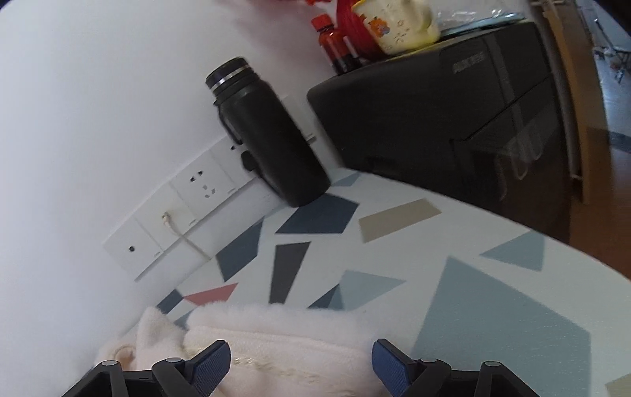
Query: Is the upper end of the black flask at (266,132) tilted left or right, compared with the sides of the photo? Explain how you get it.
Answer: Ends: upper (220,65); lower (311,201)
Result: Left.
